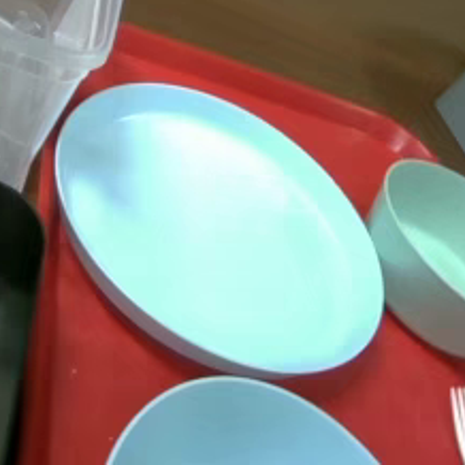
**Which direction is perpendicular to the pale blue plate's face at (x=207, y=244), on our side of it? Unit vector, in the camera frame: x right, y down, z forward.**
(0.46, -0.62, -0.63)

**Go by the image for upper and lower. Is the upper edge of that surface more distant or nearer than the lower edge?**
more distant

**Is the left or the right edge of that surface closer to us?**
left

